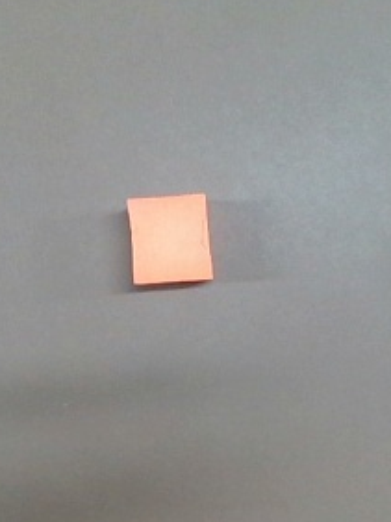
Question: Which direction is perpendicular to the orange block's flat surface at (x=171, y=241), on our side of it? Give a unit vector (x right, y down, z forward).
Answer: x=-0.01, y=0.01, z=-1.00

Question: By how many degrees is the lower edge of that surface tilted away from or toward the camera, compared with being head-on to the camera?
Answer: toward by 1°

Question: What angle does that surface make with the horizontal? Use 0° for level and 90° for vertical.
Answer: 1°

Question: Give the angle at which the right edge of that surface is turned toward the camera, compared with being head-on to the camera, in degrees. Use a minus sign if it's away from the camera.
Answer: 3

